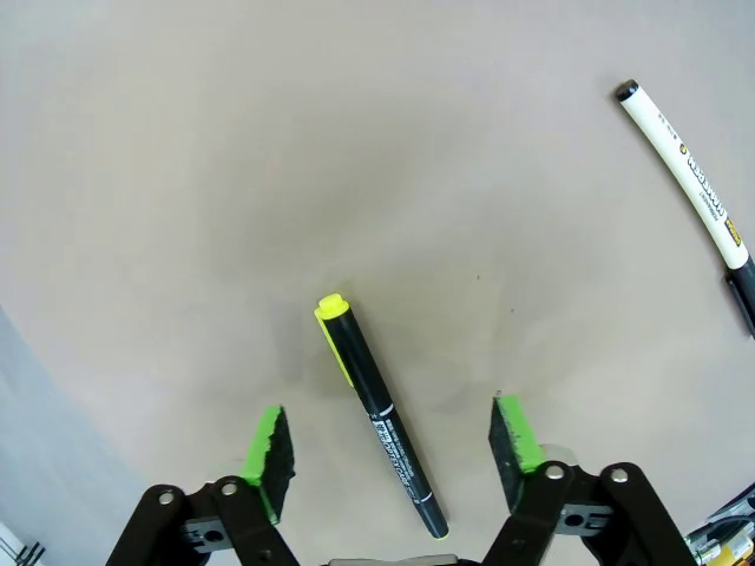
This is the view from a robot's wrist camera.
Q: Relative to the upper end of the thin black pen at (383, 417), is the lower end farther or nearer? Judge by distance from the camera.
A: Farther
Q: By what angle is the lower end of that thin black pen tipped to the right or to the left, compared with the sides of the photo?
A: 26° right
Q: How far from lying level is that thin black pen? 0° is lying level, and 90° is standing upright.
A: 0°
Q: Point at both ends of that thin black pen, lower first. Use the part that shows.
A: (443, 537) and (327, 296)
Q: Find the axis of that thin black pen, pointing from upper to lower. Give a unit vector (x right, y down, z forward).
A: [0.37, 0.89, 0.28]
